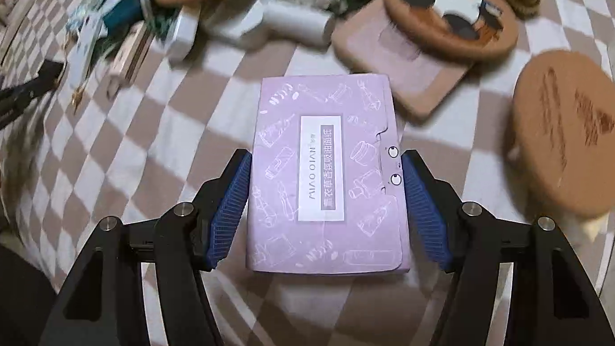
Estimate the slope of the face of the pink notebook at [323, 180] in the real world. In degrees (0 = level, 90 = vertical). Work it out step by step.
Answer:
Normal (right, down, forward): x=-0.13, y=-0.29, z=-0.95
Up: x=-0.23, y=-0.18, z=-0.96
Result: 9 degrees
